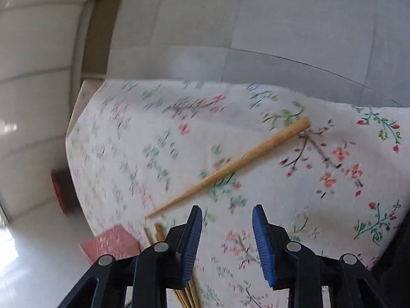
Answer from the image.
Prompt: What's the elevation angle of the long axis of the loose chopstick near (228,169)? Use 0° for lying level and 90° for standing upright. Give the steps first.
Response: Ends: right (310,120); left (145,218)
Axis, left to right (right, down, forward): (0.63, -0.46, -0.62)
Up: (-0.58, 0.28, -0.77)
Result: 1 degree.

